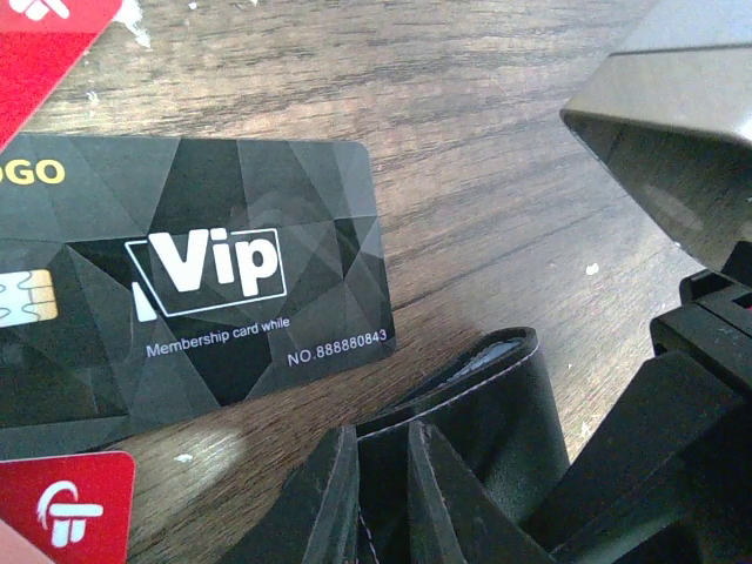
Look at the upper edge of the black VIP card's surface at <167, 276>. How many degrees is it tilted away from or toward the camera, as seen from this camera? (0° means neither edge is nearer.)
3° away from the camera
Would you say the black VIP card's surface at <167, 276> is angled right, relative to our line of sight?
Yes
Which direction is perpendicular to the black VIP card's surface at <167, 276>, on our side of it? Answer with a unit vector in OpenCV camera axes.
[0.57, -0.05, -0.82]
